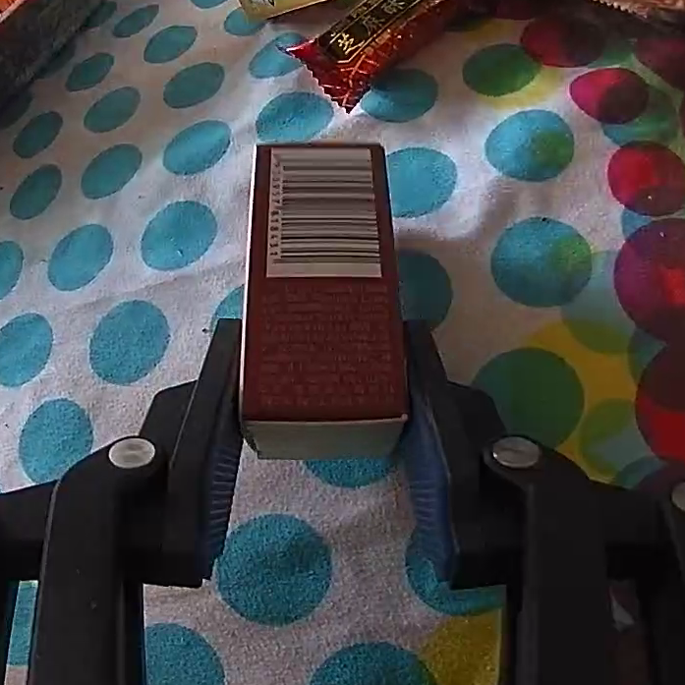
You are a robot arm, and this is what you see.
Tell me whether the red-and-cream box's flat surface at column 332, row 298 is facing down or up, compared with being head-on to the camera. up
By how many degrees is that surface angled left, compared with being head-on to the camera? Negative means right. 0
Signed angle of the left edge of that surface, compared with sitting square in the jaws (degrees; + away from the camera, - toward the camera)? 2
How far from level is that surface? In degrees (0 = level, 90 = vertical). 14°
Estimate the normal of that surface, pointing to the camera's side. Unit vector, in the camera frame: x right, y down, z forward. [0.01, -0.43, -0.90]
